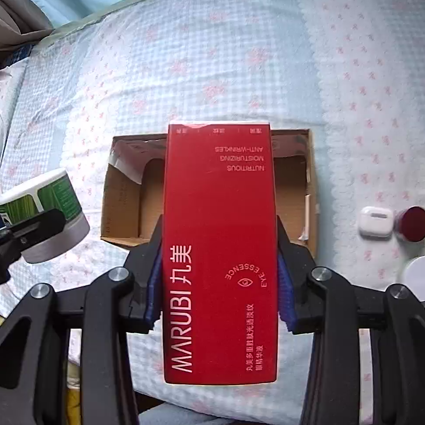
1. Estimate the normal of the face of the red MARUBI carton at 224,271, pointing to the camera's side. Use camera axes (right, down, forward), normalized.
(-0.02, -0.16, -0.99)
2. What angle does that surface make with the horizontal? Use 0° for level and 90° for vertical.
19 degrees.
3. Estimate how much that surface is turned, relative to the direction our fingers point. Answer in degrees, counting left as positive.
0
